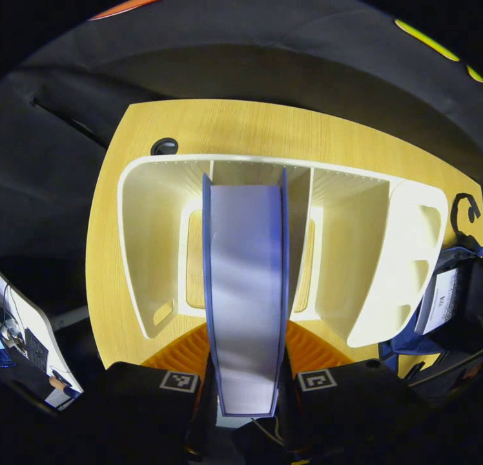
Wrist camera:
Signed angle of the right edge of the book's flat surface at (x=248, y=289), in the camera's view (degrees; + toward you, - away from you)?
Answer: 0
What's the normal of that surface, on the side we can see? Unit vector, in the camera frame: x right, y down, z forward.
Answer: [-0.03, -0.02, -1.00]
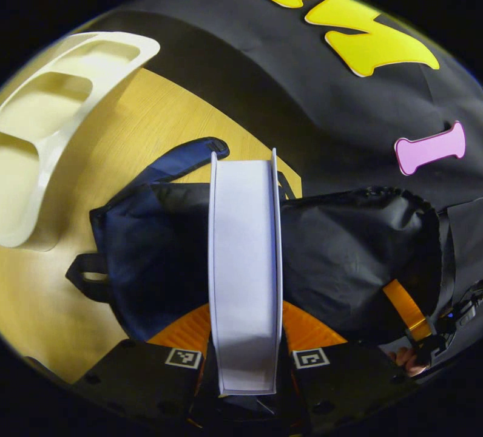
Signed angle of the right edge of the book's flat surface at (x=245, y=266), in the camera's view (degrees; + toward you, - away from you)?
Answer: 2
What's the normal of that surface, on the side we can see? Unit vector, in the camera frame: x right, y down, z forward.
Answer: [-0.06, -0.20, -0.98]
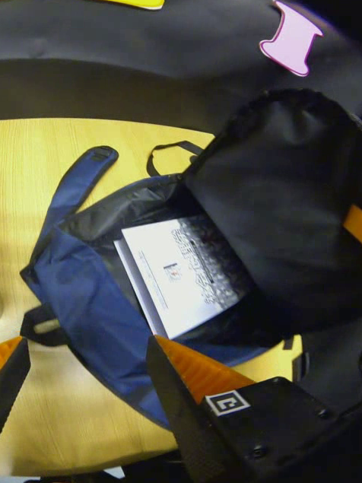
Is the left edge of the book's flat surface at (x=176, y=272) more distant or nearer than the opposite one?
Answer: Nearer.
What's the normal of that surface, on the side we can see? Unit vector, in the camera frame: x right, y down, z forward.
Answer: [0.51, -0.35, -0.79]
